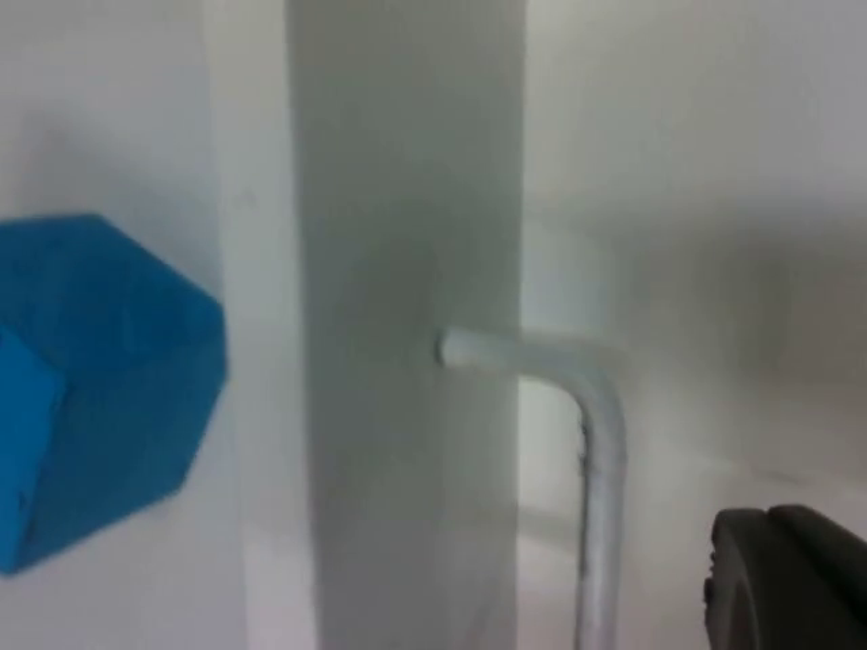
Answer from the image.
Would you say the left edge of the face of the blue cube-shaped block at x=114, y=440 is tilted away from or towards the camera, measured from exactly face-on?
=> Towards the camera
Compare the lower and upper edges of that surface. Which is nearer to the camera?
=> The upper edge
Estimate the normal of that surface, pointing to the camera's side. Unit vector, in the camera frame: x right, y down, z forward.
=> (0.83, 0.49, -0.25)
